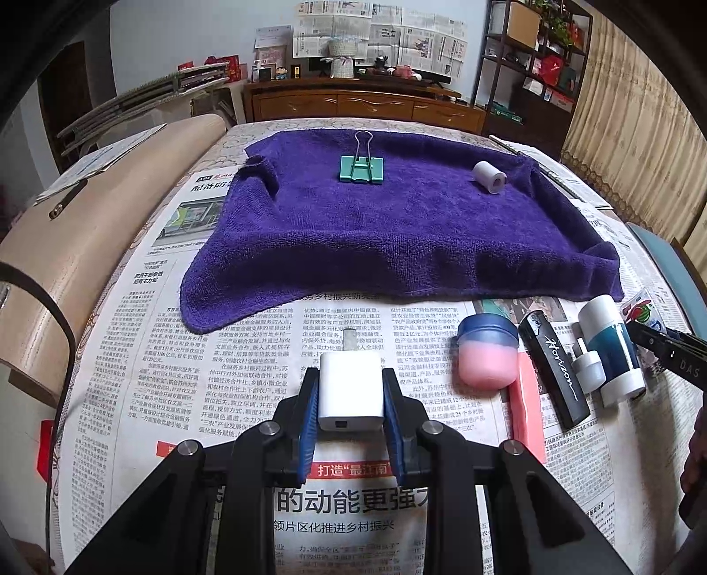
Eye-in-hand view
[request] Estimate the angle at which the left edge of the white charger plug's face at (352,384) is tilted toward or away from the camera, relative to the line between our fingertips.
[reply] 0 deg
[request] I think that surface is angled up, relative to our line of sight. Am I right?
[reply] yes
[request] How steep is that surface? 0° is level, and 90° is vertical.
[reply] 2 deg
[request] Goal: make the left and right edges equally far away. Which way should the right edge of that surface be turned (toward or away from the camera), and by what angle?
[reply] turn it 1 deg toward the camera
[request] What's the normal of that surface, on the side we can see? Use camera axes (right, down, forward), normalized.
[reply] (0.02, -0.68, -0.73)
